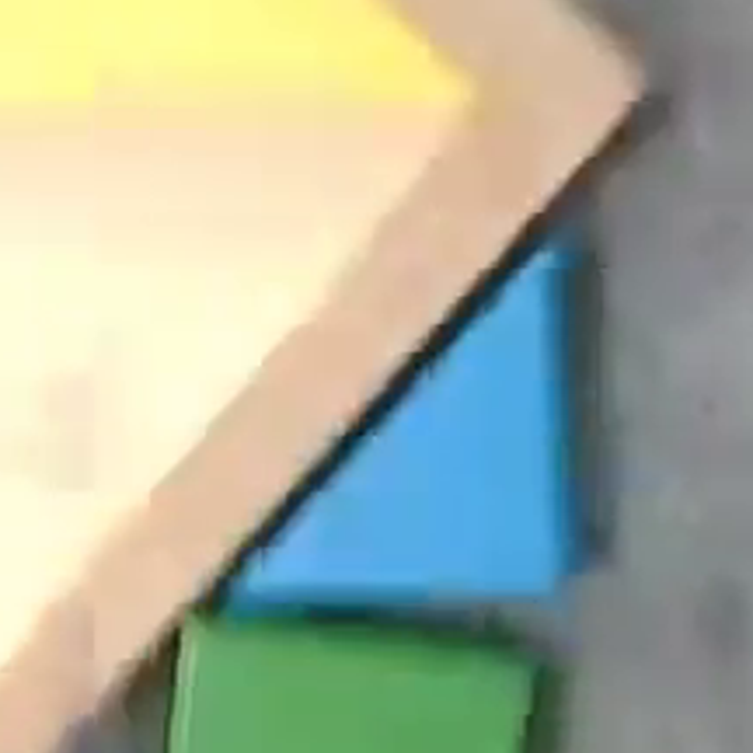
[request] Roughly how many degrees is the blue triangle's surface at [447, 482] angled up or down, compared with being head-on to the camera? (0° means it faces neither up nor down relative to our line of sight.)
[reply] down by 11°
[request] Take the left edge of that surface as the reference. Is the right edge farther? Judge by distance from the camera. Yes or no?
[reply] no
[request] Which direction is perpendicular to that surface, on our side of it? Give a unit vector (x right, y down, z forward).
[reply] (-0.19, 0.13, -0.97)
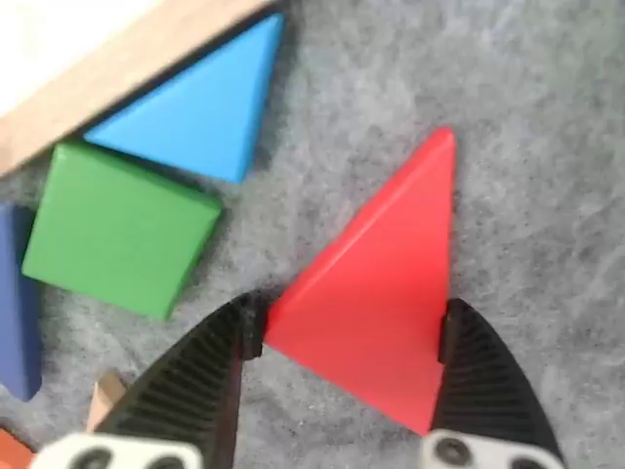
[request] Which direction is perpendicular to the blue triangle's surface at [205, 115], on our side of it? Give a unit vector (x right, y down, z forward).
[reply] (-0.05, 0.43, -0.90)
